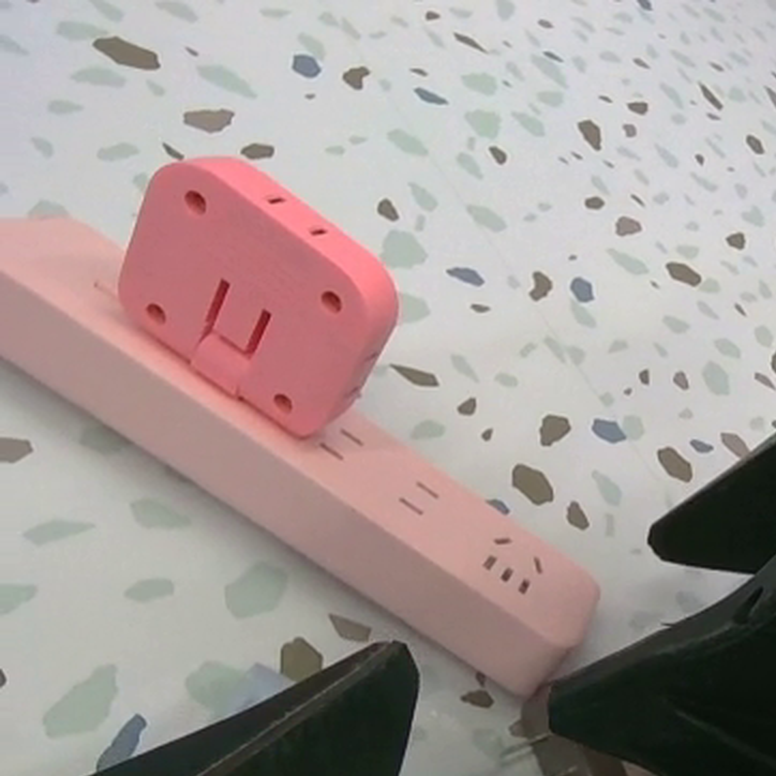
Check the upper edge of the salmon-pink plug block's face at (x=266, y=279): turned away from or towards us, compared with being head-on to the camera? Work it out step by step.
Normal (right, down, forward): (-0.46, 0.35, -0.82)
Result: Towards us.
